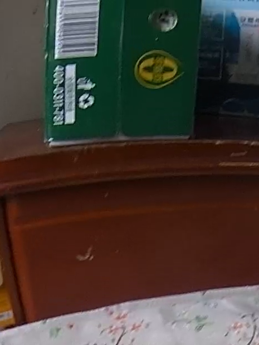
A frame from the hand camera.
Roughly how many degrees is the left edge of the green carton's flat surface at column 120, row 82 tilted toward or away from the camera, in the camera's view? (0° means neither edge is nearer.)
3° toward
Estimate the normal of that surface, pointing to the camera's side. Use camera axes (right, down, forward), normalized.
[0.08, 0.20, -0.98]
